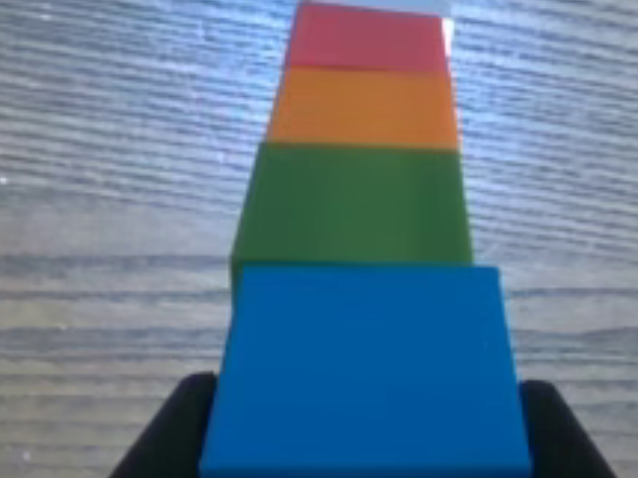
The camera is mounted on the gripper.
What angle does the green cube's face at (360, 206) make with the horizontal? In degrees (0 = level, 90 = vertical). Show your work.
Normal (right, down, forward): (0.05, -0.77, -0.63)
Up: (-0.05, 0.54, -0.84)
Result: 83 deg
